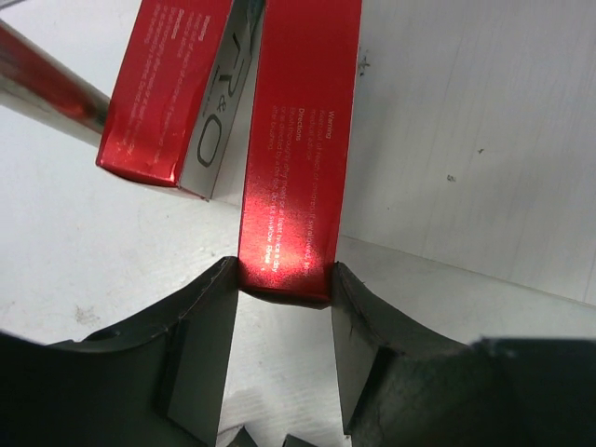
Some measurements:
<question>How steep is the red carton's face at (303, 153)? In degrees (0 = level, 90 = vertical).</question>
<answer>2 degrees.</answer>
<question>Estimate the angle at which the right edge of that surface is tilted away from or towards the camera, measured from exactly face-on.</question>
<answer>Towards the camera by 4 degrees.</answer>
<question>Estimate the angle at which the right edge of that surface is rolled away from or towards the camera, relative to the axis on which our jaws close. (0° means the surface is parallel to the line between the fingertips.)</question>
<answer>Towards the camera by 4 degrees.</answer>
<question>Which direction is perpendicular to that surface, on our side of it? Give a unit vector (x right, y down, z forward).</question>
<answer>[-0.08, -0.06, -1.00]</answer>
